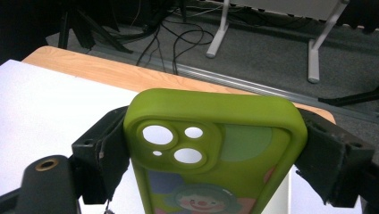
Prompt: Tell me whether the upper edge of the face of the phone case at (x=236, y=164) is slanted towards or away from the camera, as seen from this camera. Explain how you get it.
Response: Normal (right, down, forward): (-0.05, 0.59, -0.81)
Result: Towards the camera

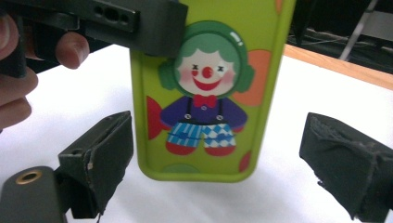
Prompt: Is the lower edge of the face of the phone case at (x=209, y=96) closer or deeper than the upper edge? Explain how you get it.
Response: Normal (right, down, forward): (0.02, 0.42, -0.91)
Result: Deeper

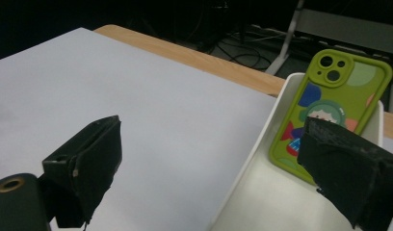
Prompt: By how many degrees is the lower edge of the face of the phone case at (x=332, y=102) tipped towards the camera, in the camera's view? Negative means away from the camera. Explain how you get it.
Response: Normal (right, down, forward): (-0.44, 0.01, -0.90)
Result: 3

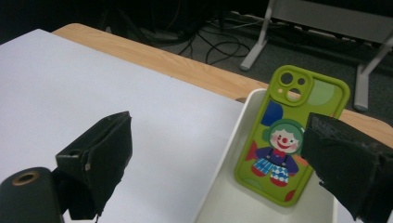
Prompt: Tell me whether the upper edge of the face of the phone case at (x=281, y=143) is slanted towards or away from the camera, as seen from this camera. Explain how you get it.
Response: Normal (right, down, forward): (-0.40, 0.07, -0.91)
Result: Towards the camera

